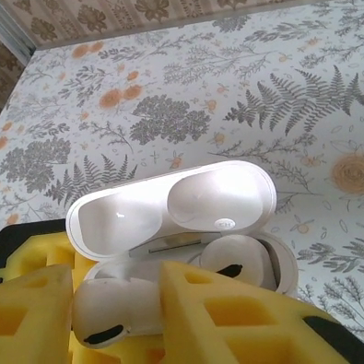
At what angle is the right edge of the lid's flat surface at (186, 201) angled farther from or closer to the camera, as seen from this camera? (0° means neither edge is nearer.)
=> closer by 1°
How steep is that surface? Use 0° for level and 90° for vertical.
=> 46°
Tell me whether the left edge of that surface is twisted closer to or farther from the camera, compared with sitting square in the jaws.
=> farther
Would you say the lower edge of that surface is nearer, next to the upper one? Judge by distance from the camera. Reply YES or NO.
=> NO
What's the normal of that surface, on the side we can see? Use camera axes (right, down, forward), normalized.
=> (-0.03, 0.26, -0.97)
